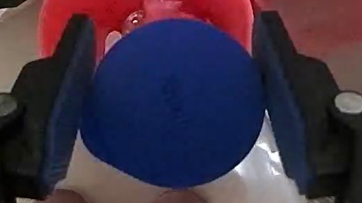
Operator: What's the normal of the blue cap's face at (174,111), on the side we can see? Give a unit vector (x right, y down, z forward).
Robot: [0.05, -0.03, -1.00]
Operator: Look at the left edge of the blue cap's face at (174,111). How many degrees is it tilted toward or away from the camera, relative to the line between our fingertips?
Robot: Toward by 2 degrees
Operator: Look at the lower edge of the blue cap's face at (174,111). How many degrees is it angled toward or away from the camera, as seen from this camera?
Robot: 0 degrees
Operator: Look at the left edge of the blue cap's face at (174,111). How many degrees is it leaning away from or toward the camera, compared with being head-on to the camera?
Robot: Toward by 2 degrees
